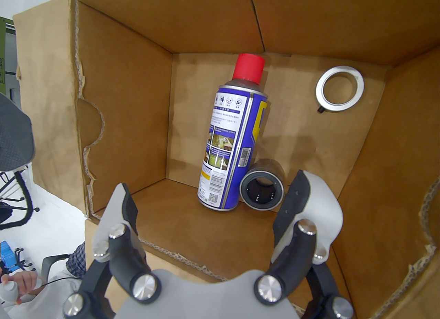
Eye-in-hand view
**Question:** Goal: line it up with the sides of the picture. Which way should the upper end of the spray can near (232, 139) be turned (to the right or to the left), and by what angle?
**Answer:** Turn it left by 15 degrees.

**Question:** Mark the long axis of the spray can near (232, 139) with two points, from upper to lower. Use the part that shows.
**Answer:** (254, 54) and (213, 210)

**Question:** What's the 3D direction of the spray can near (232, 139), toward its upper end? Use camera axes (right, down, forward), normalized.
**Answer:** [0.24, -0.94, -0.24]

